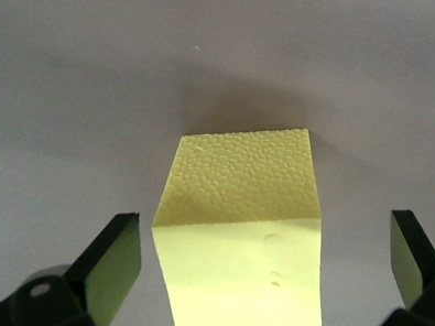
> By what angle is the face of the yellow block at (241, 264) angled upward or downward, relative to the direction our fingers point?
15 deg down
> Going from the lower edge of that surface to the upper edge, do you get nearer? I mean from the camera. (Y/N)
Y
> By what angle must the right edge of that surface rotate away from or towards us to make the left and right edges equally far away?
Turn it 2 deg away from us
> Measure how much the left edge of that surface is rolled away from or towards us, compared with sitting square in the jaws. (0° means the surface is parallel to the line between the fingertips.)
3 deg towards
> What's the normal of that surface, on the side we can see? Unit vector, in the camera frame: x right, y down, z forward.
[-0.09, 0.56, -0.82]
